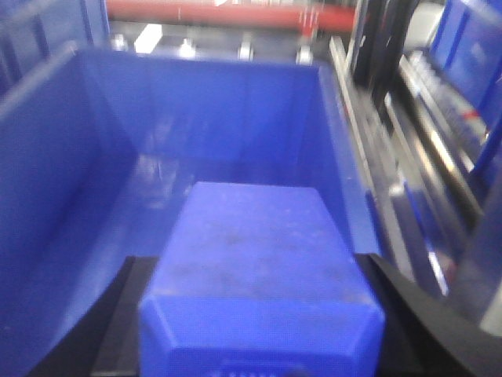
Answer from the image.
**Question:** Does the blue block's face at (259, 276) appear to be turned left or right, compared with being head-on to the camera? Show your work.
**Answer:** Normal (right, down, forward): x=0.08, y=-0.93, z=-0.37
Result: Right

